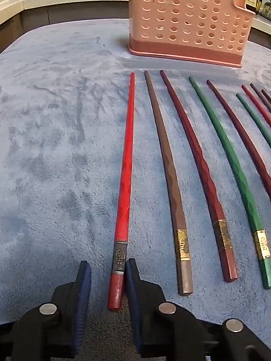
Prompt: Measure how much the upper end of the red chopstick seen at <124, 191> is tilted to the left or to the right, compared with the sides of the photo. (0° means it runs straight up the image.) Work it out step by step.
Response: Ends: upper <132, 72>; lower <113, 311>
Result: right by 4°

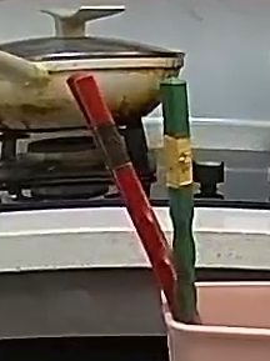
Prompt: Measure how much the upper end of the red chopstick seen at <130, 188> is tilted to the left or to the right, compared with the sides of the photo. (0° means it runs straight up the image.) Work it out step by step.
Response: Ends: upper <78, 72>; lower <179, 307>
Result: left by 23°

